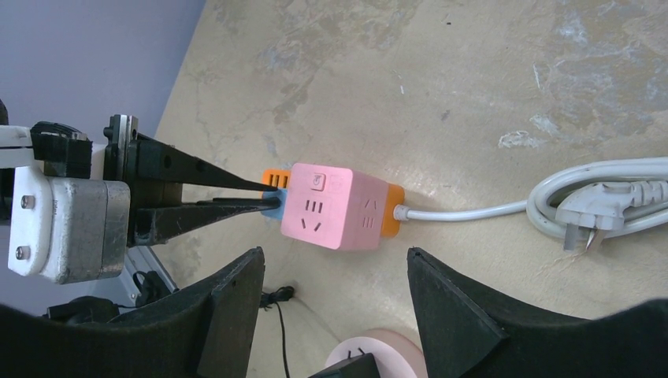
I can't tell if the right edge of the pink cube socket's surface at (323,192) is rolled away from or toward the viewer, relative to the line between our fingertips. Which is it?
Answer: Toward
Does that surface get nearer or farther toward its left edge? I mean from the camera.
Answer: Farther
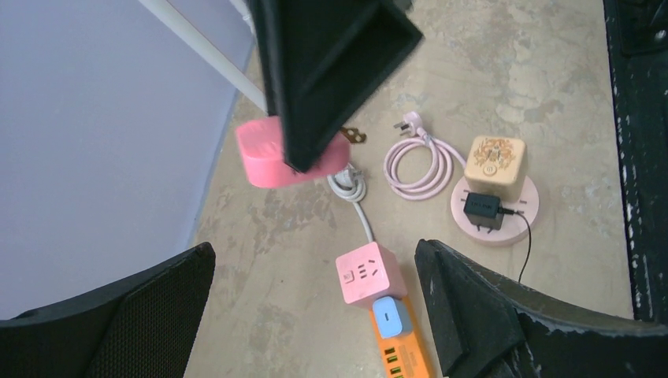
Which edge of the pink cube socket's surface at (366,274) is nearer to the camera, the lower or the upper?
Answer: Lower
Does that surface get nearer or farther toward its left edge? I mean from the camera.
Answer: Farther
